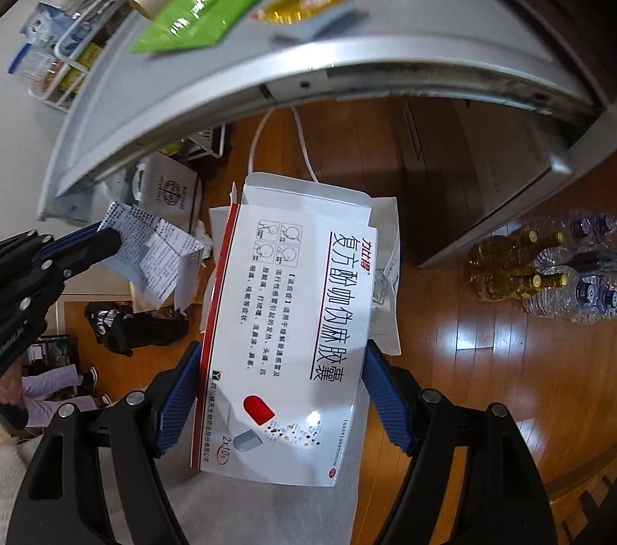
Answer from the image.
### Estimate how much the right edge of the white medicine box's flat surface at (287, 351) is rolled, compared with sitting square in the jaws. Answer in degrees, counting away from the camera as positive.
3

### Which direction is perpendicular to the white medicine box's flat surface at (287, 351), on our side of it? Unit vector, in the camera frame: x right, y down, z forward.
[0.14, -0.18, -0.97]

